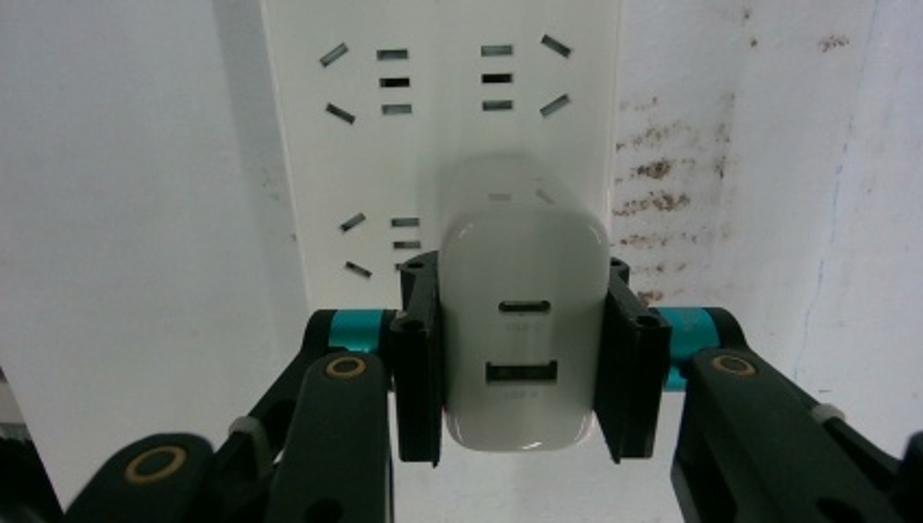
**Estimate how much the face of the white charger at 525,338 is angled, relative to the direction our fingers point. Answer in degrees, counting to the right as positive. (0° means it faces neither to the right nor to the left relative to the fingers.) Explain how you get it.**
Normal (right, down, forward): (0.04, 0.32, -0.95)
Fingers: (-0.01, -0.30, 0.96)
Result: 2

